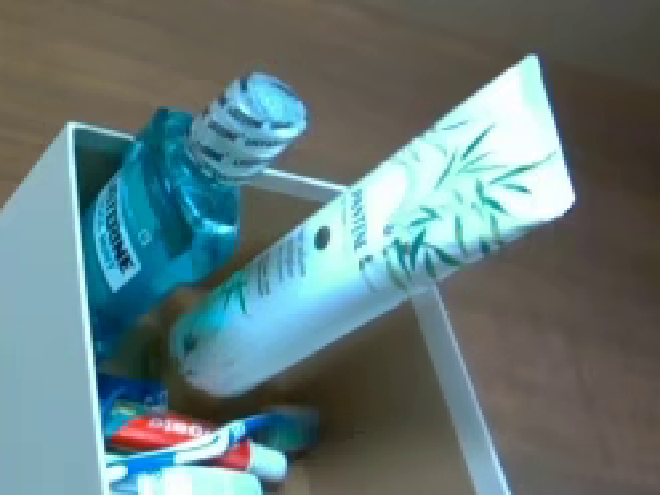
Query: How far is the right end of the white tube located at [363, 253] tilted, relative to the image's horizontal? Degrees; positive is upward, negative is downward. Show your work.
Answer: Ends: right [587, 103]; left [183, 375]
Result: 34
